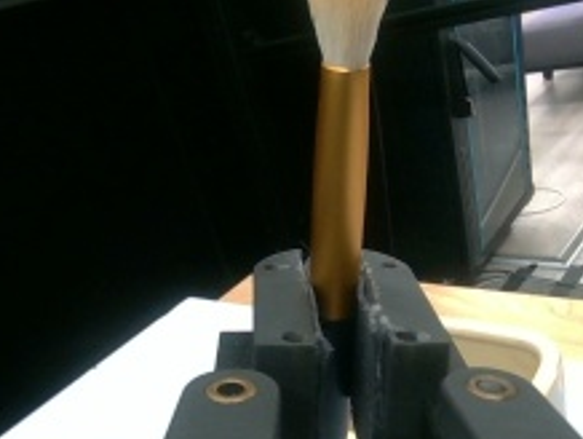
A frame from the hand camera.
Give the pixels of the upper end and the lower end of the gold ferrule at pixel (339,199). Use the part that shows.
(345,68) and (333,319)
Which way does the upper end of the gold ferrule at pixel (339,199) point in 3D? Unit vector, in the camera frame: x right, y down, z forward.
x=0.02, y=-0.98, z=-0.20
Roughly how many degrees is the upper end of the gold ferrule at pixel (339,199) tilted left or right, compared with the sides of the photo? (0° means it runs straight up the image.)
Right by 3 degrees
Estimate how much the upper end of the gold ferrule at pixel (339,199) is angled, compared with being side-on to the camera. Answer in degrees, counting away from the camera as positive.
-10
